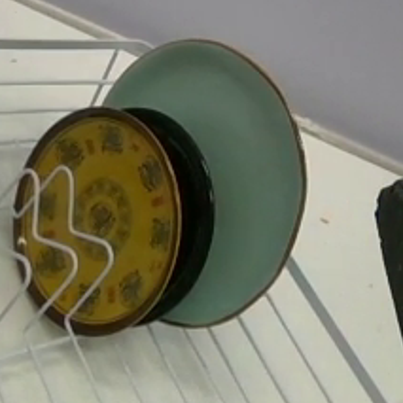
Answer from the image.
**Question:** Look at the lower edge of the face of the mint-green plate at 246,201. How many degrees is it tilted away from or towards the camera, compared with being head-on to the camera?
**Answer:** 2 deg away

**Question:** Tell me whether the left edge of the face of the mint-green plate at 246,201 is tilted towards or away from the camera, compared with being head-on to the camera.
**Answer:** Away

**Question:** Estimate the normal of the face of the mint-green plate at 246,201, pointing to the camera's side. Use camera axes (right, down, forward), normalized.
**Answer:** (-0.50, 0.03, -0.86)

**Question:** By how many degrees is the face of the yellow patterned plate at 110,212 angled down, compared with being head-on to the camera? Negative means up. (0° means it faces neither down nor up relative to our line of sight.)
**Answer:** -2

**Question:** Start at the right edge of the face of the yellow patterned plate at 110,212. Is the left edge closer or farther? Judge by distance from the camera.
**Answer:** Farther

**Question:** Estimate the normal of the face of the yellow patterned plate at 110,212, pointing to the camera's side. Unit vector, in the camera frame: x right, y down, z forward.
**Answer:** (-0.53, -0.03, -0.85)

